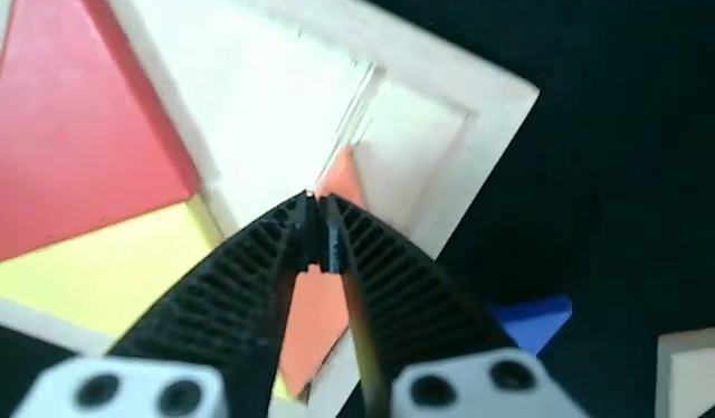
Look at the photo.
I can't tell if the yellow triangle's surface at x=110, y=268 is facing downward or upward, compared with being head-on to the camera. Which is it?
down
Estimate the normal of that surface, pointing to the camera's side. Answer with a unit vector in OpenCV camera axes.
[-0.01, 0.50, -0.86]
